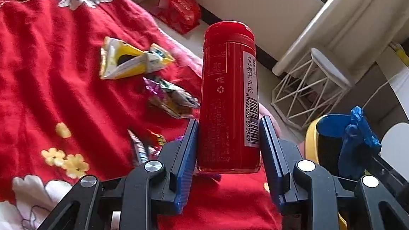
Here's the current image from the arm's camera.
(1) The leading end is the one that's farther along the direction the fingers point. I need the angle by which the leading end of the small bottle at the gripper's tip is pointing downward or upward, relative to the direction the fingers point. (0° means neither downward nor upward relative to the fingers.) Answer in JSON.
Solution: {"direction": "up", "degrees": 48}
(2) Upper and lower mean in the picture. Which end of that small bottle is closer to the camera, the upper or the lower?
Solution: the lower end
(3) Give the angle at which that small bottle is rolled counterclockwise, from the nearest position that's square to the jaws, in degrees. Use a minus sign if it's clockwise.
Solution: -1
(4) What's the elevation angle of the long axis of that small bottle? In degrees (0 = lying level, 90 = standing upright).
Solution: 24 degrees
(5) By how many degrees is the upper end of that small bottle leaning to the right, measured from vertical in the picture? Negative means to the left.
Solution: 0
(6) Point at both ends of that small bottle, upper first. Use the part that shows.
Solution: (229, 21) and (228, 173)
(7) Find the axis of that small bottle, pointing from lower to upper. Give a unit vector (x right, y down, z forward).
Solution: (0.04, -0.96, 0.27)
